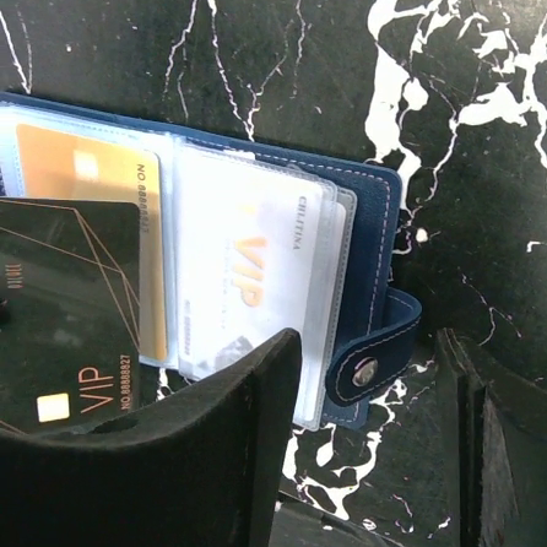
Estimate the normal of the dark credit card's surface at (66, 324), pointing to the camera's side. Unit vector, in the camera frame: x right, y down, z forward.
[0.43, 0.41, -0.80]
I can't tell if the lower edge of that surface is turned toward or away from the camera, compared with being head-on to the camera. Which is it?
Away
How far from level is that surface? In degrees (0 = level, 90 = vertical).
52 deg
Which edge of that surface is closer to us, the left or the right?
The left edge
